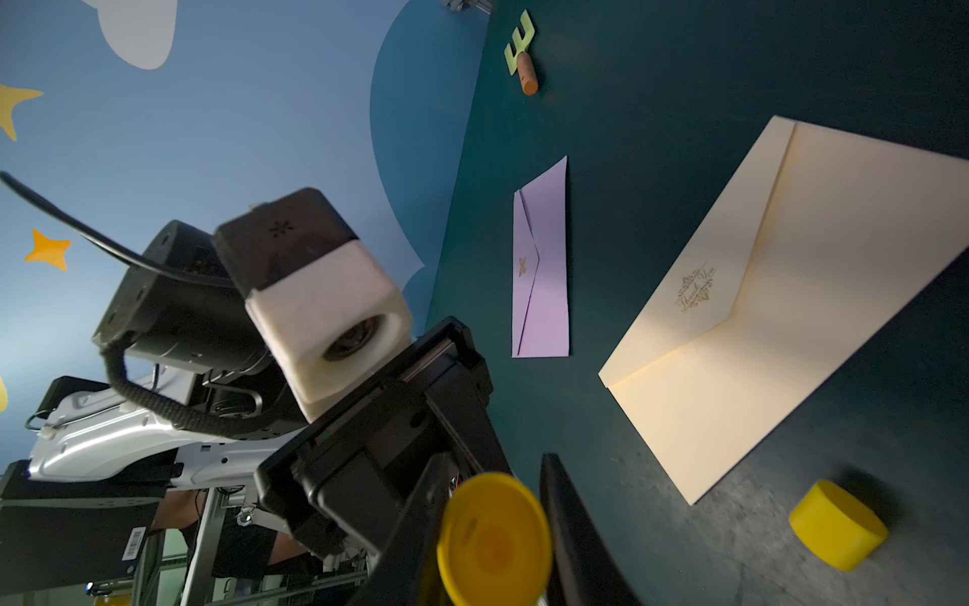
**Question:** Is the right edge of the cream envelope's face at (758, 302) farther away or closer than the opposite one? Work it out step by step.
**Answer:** Normal (right, down, forward): (-0.87, -0.13, -0.47)
Result: closer

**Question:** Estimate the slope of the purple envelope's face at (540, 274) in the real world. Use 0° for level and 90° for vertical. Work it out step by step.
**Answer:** Normal (right, down, forward): (-0.88, -0.13, -0.46)
Up: (-0.87, -0.13, -0.47)
Result: 1 degree

